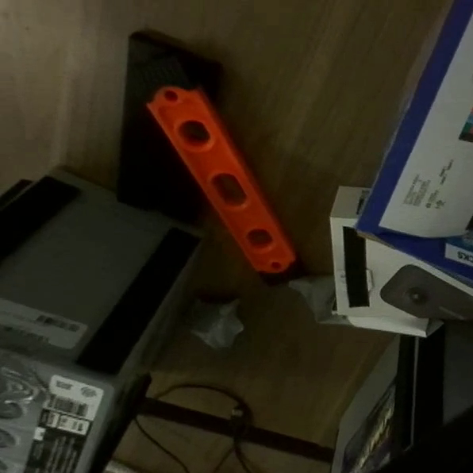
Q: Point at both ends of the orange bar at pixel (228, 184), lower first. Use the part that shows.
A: (281, 273) and (169, 85)
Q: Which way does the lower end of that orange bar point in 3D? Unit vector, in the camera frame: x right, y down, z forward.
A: (0.44, 0.77, 0.46)
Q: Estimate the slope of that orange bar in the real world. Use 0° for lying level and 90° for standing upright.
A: 6 degrees
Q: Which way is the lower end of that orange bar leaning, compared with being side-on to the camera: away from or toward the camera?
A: Away
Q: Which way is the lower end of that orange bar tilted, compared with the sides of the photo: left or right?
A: Right
